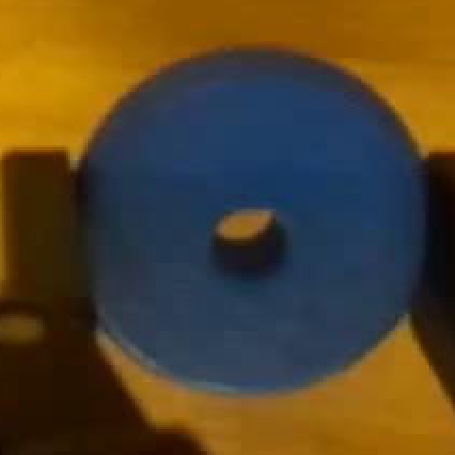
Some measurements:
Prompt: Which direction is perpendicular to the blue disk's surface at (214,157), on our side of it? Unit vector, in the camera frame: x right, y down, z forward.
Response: [0.09, 0.15, -0.98]

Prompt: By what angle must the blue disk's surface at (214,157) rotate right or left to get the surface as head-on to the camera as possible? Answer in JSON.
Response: {"turn": "left", "degrees": 5}

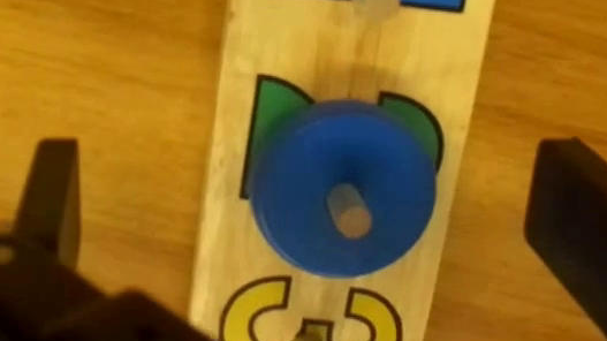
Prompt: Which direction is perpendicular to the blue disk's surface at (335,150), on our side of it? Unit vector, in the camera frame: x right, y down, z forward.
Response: [0.08, 0.31, -0.95]

